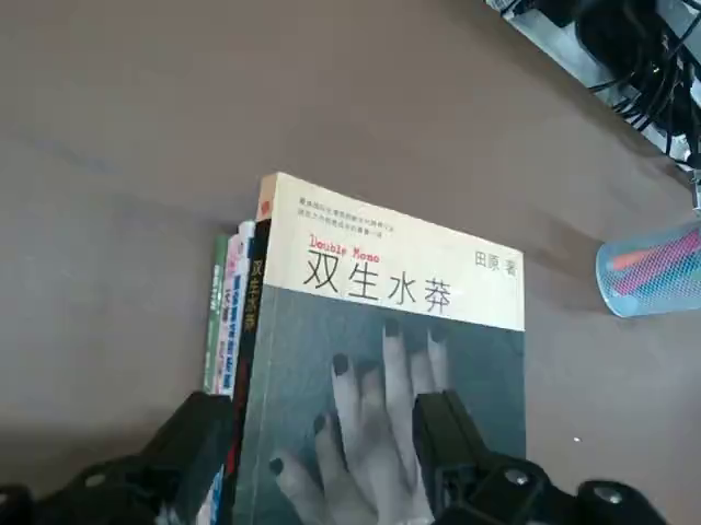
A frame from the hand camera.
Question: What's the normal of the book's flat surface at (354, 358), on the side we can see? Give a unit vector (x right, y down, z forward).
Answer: [0.53, -0.13, -0.84]

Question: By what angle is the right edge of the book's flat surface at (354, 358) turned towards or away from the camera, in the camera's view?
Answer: 33° away

